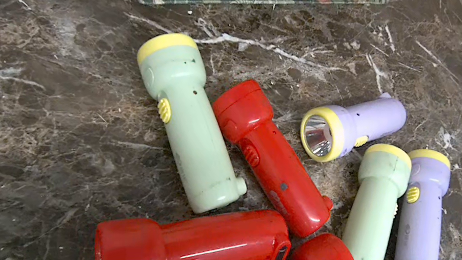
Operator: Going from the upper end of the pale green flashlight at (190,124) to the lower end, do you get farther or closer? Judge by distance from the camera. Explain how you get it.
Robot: Ends: lower (214,209); upper (163,34)
Axis, upper to lower (right, down, forward): [0.30, 0.93, -0.21]
Result: closer
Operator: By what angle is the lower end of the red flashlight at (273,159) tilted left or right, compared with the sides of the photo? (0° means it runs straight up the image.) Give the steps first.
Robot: Ends: lower (317,230); upper (229,89)
Result: 32 deg right
